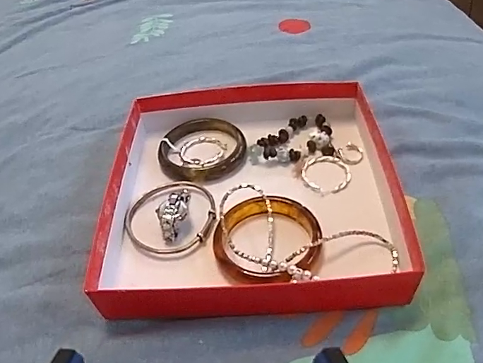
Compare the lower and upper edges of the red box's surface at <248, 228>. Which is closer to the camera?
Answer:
Lower.
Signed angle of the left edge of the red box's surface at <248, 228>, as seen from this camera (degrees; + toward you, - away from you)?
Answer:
-5
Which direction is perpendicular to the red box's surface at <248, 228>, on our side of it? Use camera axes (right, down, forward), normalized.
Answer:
(-0.08, -0.72, -0.69)
